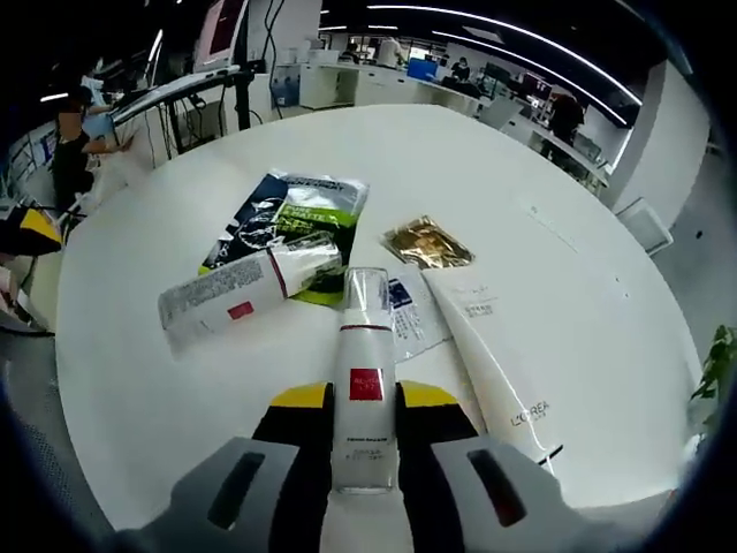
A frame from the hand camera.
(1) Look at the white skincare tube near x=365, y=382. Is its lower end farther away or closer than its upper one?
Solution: closer
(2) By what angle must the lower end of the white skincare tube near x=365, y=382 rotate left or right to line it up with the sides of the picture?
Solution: turn it right by 1 degree
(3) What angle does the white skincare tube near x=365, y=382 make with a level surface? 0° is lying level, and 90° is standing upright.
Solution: 6 degrees
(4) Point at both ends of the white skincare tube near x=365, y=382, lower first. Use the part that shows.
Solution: x=362, y=493 and x=367, y=268
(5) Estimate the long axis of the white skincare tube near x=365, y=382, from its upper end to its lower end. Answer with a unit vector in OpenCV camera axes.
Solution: x=-0.01, y=0.71, z=-0.71
